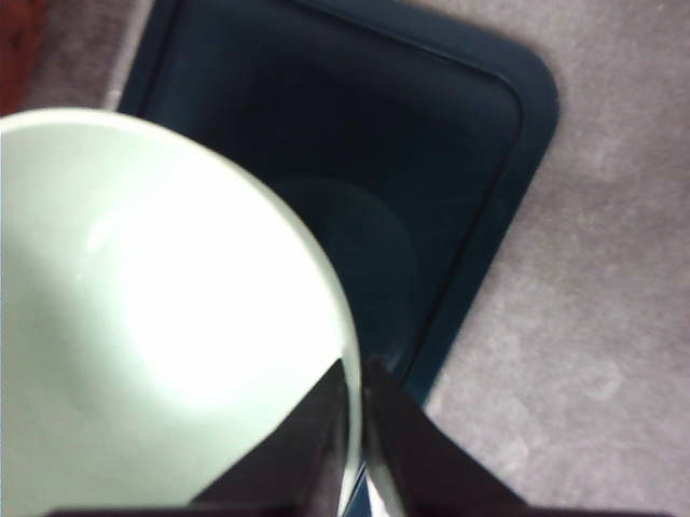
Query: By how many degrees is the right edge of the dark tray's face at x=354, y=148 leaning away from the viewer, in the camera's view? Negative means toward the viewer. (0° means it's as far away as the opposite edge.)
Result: -13
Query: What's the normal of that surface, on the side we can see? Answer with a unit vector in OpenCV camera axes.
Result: x=-0.24, y=0.08, z=-0.97
